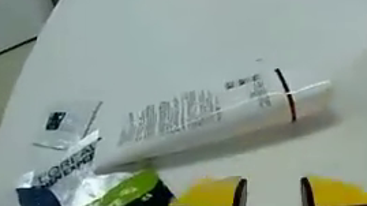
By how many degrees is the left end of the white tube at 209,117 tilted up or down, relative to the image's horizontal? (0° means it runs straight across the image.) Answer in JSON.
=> {"direction": "down", "degrees": 16}
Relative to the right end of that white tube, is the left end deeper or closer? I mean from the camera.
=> deeper
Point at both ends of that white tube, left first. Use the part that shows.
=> 89,148 and 328,79
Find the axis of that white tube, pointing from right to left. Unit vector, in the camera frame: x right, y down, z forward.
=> (-0.93, 0.28, 0.22)
